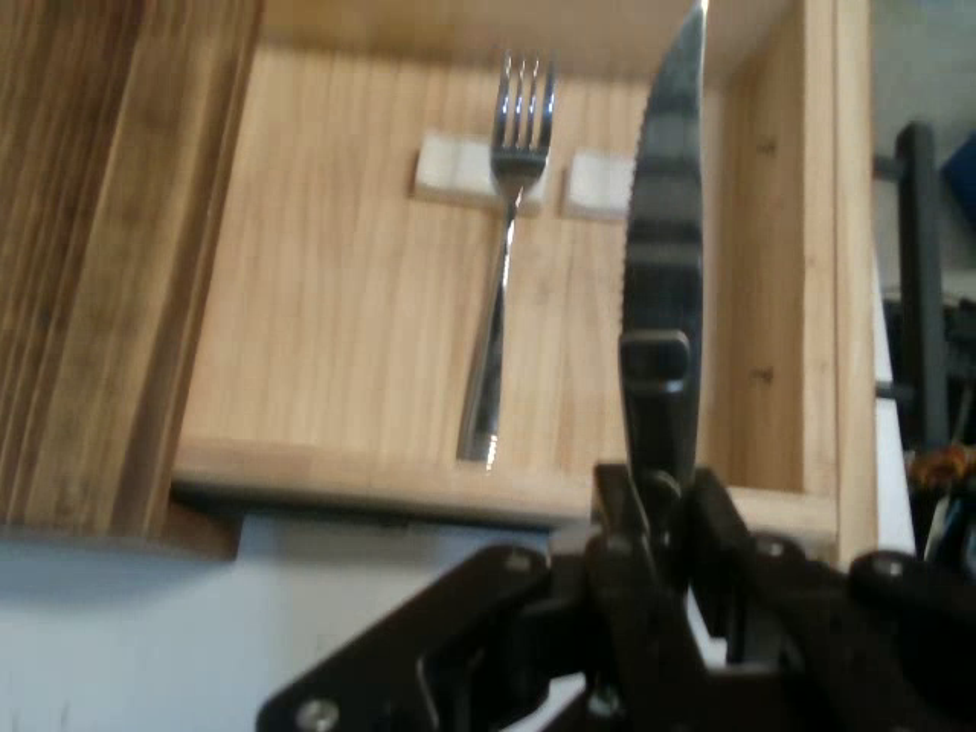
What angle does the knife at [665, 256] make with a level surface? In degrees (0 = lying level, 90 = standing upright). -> 19°
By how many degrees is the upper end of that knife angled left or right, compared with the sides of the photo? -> right by 2°
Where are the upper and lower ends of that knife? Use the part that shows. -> [676, 1] and [656, 492]
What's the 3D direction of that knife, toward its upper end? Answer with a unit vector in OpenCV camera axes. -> (0.03, -1.00, -0.04)
